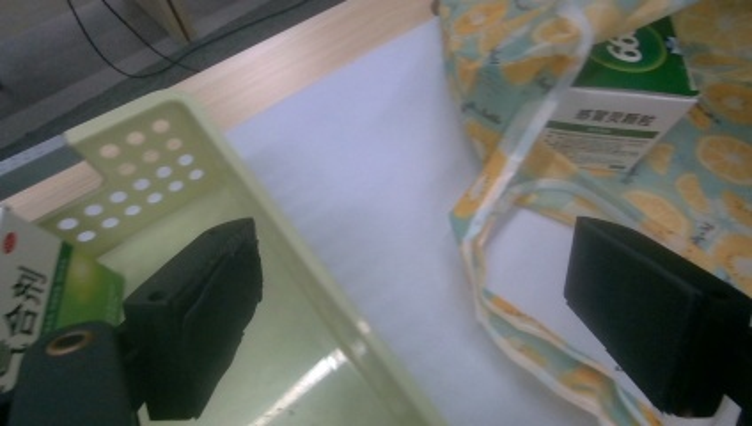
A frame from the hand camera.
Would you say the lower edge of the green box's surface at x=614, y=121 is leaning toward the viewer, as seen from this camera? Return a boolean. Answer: false
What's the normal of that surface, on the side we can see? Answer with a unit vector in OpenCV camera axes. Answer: x=-0.13, y=0.86, z=-0.49
